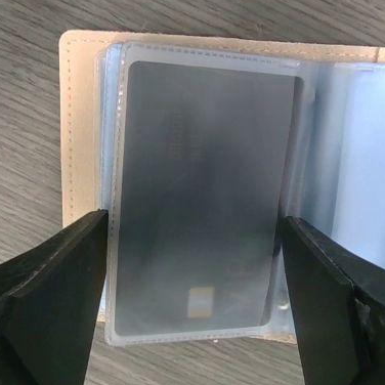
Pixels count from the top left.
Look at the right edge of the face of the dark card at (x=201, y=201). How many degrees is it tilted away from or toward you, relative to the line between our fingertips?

4 degrees away from me

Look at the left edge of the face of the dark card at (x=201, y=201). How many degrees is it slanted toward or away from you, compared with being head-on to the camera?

4 degrees toward me

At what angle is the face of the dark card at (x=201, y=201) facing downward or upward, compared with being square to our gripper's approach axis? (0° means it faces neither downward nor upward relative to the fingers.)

36 degrees upward

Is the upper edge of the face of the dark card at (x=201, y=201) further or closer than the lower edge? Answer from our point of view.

Closer

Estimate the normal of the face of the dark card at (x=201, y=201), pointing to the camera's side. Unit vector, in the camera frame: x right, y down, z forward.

x=0.05, y=0.28, z=-0.96

